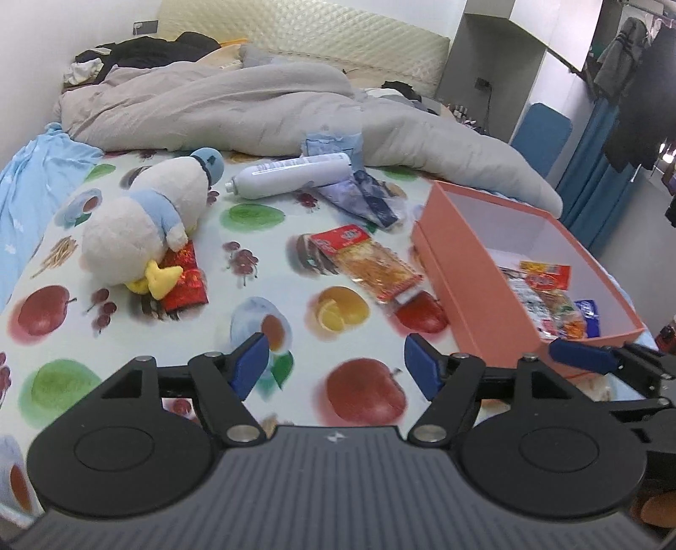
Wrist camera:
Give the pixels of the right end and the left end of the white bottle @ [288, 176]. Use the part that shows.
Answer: [351, 165] and [225, 190]
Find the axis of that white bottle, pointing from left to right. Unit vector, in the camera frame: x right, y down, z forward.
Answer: x=0.88, y=-0.28, z=0.37
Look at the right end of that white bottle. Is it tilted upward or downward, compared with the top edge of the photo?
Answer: Up
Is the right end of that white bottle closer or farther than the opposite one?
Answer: Farther
